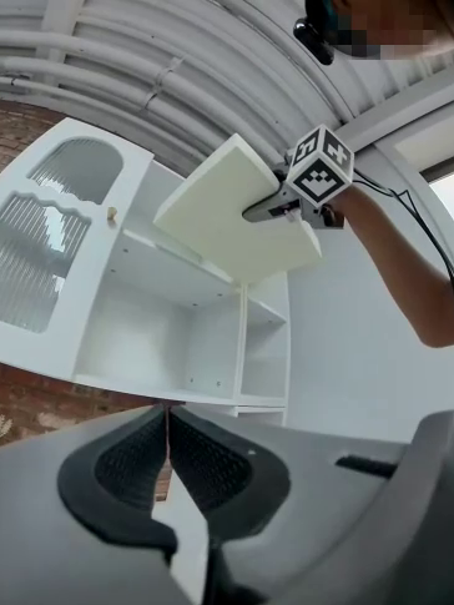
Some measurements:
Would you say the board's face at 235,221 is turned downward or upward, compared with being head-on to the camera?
Down.
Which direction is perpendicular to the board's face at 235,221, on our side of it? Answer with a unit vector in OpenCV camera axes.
x=-0.01, y=0.87, z=-0.48
